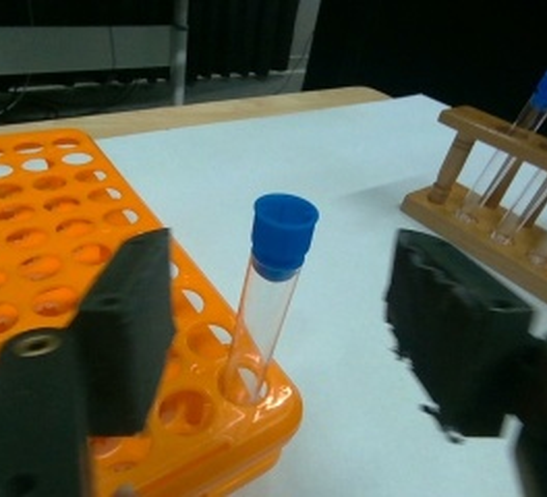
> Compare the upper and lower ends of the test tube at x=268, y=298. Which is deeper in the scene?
the lower end
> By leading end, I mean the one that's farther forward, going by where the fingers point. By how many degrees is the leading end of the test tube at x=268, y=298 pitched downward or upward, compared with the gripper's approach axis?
68° downward
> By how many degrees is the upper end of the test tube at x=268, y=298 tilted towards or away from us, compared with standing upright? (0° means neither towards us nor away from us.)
1° towards us
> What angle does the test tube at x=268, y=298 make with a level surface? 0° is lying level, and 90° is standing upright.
88°
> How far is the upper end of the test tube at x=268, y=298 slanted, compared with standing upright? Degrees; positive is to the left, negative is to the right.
-2
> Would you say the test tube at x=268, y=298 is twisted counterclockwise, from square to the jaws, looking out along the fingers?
no
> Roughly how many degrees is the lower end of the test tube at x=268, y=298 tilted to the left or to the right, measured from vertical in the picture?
16° to the left
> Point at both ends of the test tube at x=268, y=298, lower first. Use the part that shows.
x=238, y=404 and x=296, y=196
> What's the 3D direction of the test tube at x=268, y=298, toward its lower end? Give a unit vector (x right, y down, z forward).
(-0.20, 0.77, 0.61)
